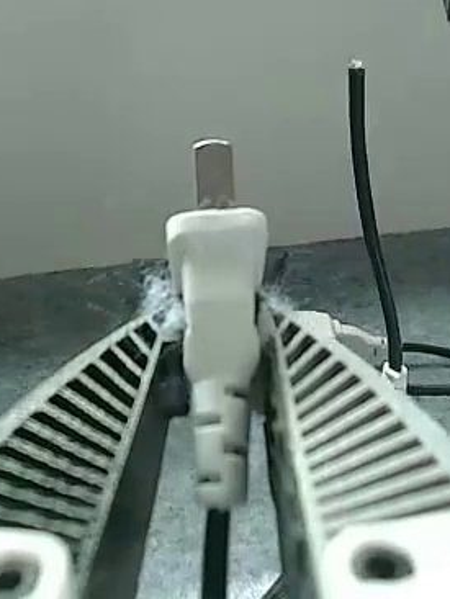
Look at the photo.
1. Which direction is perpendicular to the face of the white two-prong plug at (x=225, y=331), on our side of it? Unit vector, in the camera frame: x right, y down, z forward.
[0.06, -0.22, -0.97]
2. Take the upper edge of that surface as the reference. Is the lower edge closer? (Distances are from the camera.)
Yes
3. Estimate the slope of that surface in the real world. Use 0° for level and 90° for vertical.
48 deg
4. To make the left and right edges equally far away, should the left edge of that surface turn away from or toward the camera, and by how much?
Turn it away from the camera by 3 deg
